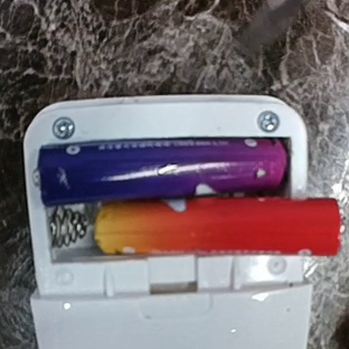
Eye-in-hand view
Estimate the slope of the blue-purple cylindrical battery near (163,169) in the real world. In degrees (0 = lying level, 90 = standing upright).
5 deg.
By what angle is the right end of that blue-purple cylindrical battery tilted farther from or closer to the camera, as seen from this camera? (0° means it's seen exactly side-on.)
5 deg farther from the camera.
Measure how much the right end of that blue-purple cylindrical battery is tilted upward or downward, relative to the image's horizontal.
2 deg upward.
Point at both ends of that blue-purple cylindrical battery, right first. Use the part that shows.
(287,166) and (38,176)
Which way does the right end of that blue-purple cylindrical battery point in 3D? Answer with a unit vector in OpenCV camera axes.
x=0.99, y=-0.04, z=0.10
